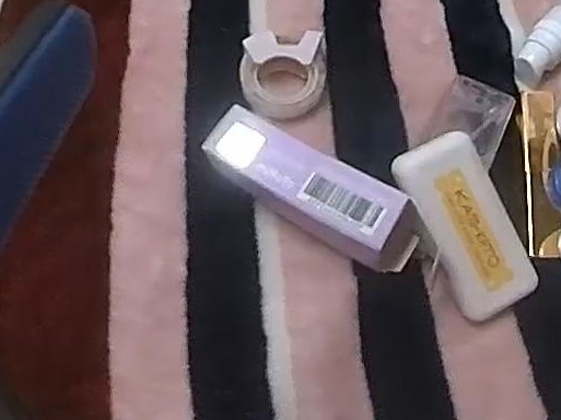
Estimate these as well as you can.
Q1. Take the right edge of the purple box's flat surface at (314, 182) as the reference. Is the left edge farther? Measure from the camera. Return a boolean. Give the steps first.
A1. Normal (right, down, forward): (-0.20, -0.22, -0.96)
Result: True

